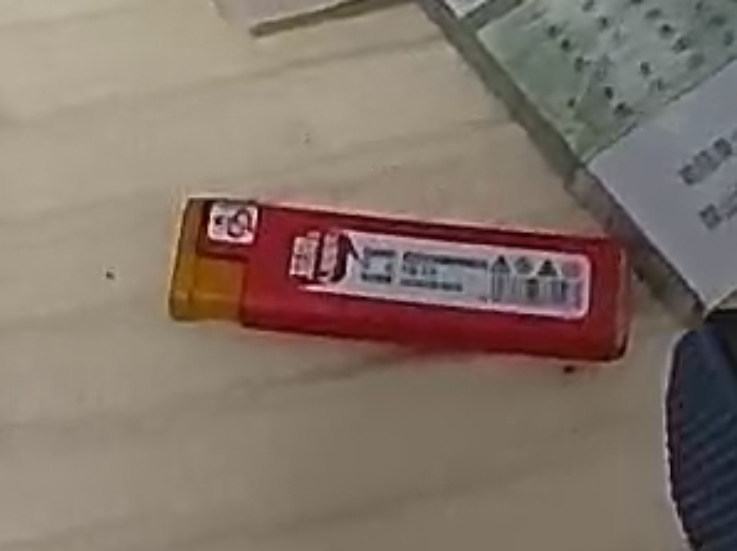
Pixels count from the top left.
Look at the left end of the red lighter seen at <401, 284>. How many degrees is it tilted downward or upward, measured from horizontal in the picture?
7 deg up
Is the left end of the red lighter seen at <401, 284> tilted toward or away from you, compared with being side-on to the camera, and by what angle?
0 deg
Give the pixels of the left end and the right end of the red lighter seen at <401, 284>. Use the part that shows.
<171, 252> and <631, 312>
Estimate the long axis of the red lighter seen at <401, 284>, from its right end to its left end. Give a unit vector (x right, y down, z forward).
x=-0.99, y=-0.13, z=0.03
